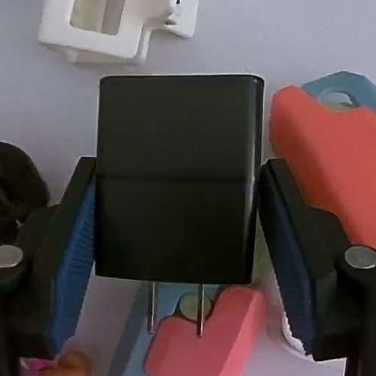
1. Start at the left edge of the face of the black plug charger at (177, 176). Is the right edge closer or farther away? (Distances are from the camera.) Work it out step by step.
Normal (right, down, forward): [-0.12, 0.04, -0.99]
Result: closer
